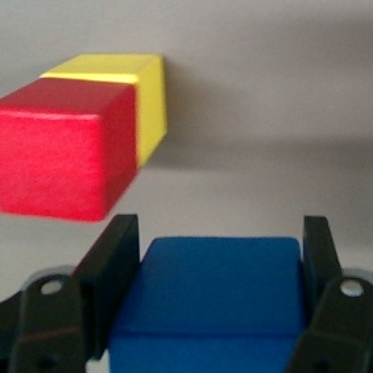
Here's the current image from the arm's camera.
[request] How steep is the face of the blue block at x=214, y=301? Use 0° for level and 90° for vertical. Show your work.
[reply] Normal (right, down, forward): (-0.04, -0.94, -0.34)
Up: (-0.21, 0.45, -0.87)
Result: 83°.
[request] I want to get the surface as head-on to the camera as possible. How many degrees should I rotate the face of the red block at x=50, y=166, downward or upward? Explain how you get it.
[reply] Normal (right, down, forward): (-0.20, 0.45, -0.87)
Result: Turn it 27° upward.
